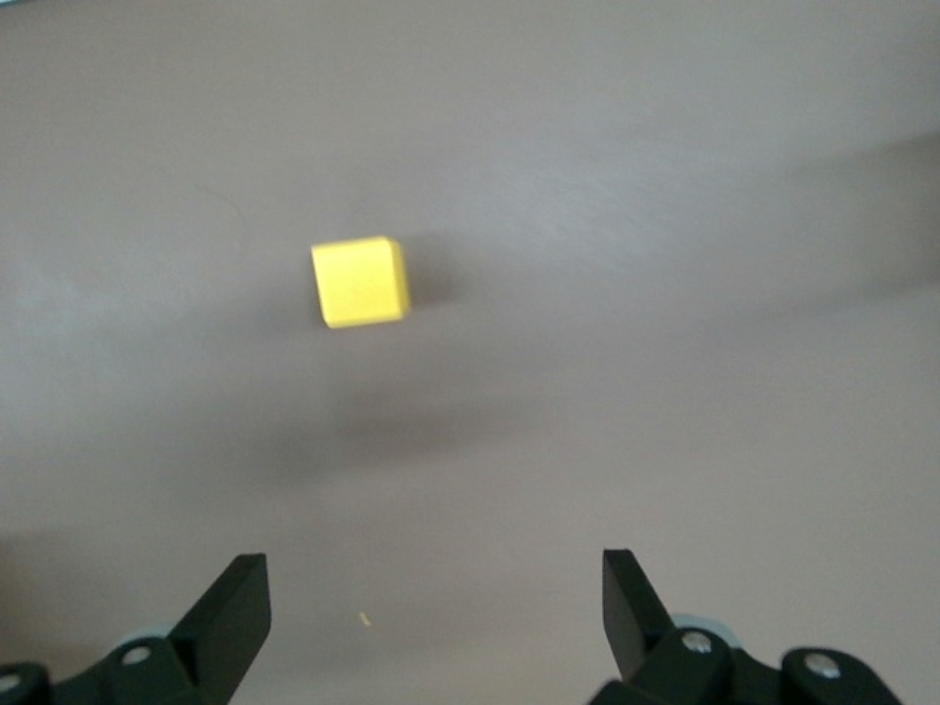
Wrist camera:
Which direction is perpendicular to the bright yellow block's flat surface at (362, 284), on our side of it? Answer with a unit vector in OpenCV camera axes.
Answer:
x=0.01, y=0.25, z=-0.97
